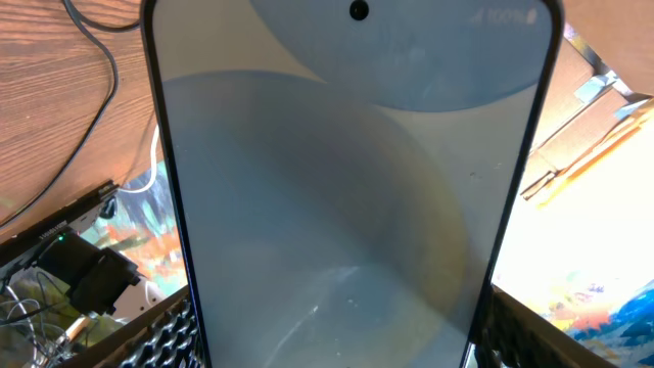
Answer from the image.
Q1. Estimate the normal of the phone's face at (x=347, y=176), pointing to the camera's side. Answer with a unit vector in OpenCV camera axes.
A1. x=0.00, y=0.36, z=-0.93

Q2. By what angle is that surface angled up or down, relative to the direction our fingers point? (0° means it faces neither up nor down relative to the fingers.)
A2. Up by 5°

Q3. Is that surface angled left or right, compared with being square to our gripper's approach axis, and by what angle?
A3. 0°

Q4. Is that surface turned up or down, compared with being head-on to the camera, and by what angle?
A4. Down by 20°

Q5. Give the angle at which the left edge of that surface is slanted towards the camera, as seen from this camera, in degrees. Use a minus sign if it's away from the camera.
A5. 3

